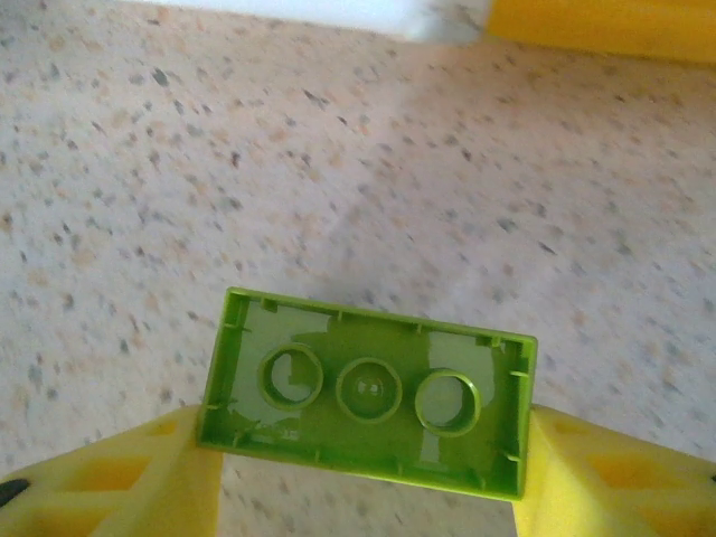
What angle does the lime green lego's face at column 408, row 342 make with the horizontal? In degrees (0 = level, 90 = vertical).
6°

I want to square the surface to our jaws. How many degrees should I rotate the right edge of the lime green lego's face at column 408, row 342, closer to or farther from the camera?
turn it 1° closer to the camera

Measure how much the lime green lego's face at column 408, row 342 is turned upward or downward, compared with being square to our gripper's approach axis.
38° upward

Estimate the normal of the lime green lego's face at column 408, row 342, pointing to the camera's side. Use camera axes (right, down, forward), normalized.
[0.00, -0.22, -0.98]

